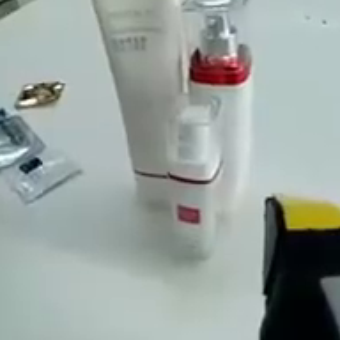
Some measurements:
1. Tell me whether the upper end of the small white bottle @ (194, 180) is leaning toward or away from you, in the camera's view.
Toward me
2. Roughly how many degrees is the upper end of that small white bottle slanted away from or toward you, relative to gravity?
7 degrees away from me
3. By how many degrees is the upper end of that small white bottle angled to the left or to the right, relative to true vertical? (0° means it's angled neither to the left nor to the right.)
0 degrees
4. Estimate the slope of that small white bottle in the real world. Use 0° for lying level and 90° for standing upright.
83 degrees
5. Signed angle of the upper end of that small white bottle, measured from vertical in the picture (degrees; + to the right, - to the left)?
-1
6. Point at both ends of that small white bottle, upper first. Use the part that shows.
(191, 101) and (194, 258)
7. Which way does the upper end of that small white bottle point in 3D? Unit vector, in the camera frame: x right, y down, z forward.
(-0.07, -0.80, -0.59)
